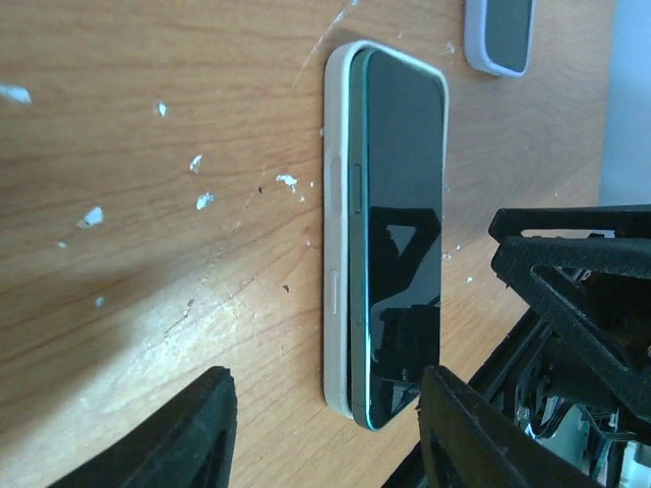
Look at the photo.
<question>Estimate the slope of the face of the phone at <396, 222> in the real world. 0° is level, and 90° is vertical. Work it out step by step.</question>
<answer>Normal (right, down, forward): [0.75, 0.08, -0.66]
Up: [0.73, 0.12, -0.68]
Result: 3 degrees</answer>
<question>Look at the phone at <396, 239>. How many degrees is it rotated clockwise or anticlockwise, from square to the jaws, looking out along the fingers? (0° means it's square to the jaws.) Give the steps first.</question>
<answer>Ends: upper <407, 44>; lower <384, 430>
Axis, lower to upper (right, down, forward): [0.05, -1.00, -0.06]
Fingers: [0.00, -0.42, 0.91]
Result: clockwise by 3 degrees</answer>
